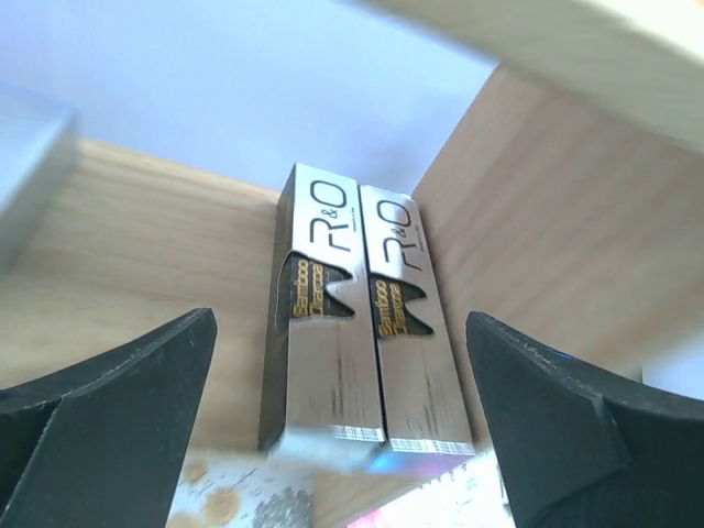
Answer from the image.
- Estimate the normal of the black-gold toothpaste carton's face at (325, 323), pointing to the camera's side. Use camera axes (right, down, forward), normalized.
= x=0.37, y=-0.62, z=-0.69
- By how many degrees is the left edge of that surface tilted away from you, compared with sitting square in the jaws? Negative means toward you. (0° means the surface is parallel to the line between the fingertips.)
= -21
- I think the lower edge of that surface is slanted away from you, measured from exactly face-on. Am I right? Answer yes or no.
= No.
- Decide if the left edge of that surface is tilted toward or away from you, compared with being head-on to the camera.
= Toward.
